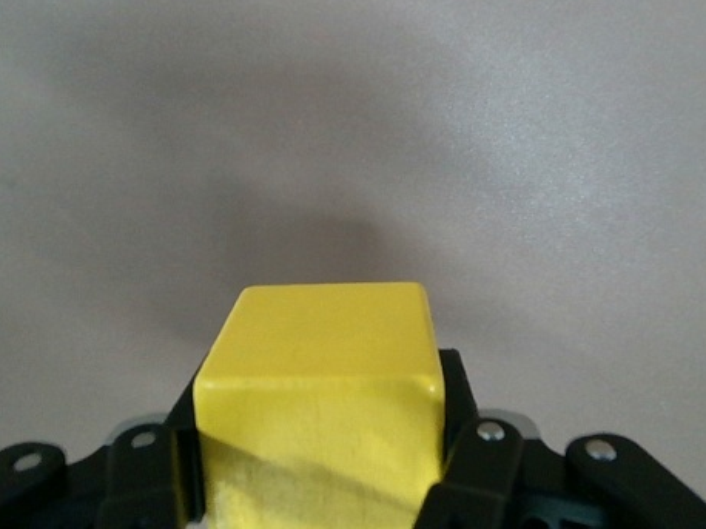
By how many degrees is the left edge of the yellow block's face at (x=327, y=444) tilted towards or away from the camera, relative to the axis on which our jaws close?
Away by 1 degree.
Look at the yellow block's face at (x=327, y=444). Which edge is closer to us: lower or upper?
Upper.
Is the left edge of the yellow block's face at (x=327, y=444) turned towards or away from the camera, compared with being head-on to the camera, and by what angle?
Away by 5 degrees.
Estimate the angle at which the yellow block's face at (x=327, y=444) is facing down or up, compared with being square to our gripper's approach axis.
0 degrees.
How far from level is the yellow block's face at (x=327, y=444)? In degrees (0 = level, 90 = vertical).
1 degree.
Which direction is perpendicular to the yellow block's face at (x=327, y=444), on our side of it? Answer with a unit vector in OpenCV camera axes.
x=-0.04, y=0.29, z=-0.96
